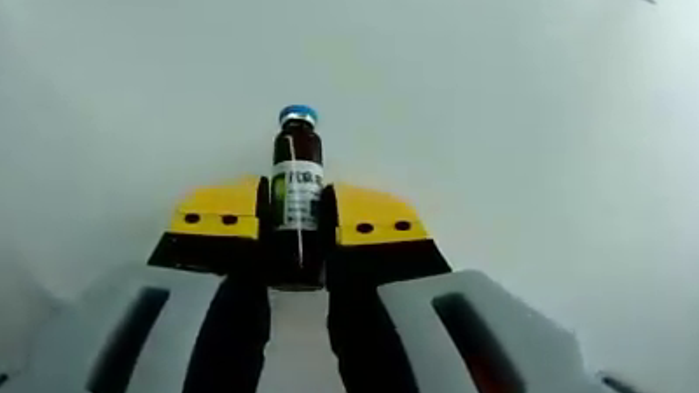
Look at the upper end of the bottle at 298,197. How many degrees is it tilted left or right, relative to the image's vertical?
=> 1° right
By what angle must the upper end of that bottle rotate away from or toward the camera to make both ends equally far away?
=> turn it 27° toward the camera
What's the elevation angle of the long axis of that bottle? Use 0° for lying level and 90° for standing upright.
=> 3°
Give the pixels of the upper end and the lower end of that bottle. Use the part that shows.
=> 299,105 and 297,287
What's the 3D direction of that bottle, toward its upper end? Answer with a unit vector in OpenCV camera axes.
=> x=-0.07, y=-0.90, z=0.42
